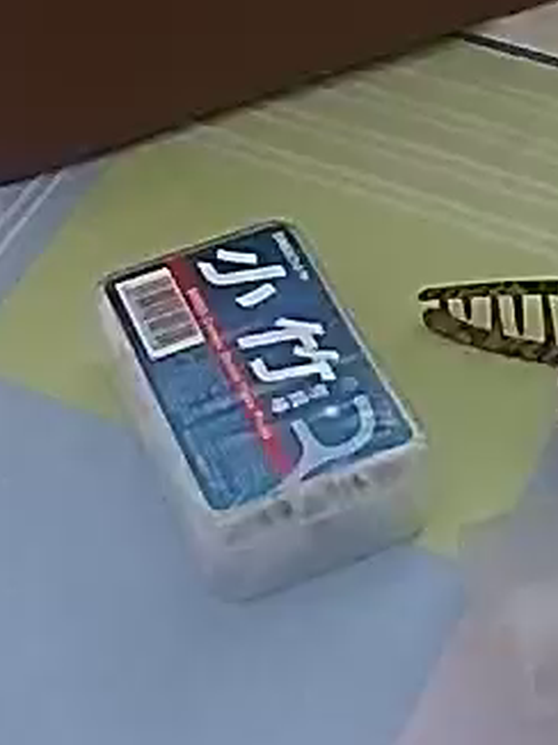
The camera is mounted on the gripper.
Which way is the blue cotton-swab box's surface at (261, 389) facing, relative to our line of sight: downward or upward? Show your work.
Normal (right, down, forward): [-0.06, -0.64, -0.77]
Result: Up
